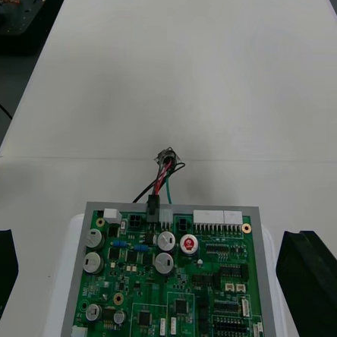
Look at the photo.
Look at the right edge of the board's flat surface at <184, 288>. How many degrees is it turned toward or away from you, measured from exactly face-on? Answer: toward by 4°
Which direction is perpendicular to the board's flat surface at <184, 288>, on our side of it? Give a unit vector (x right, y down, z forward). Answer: [-0.10, -0.37, -0.92]
